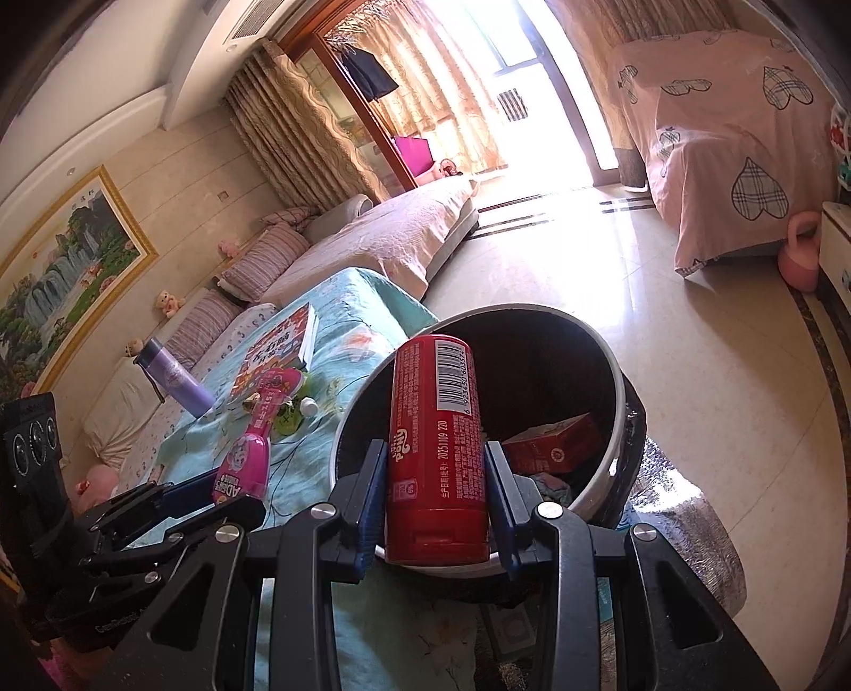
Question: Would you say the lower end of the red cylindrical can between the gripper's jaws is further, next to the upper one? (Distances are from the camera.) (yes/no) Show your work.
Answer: Ends: lower [438, 566]; upper [432, 334]
Axis, upper to lower (right, down, forward): x=0.01, y=0.76, z=-0.65
Result: No.

